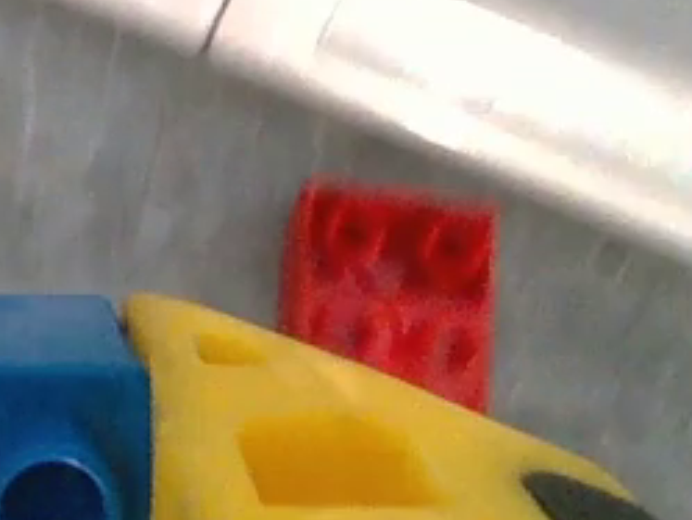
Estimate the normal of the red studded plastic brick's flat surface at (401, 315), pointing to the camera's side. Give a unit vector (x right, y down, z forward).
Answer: x=0.21, y=-0.05, z=-0.98
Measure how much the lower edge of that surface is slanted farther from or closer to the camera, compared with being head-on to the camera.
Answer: 0 degrees.
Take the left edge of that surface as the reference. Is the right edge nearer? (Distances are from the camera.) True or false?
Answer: False.
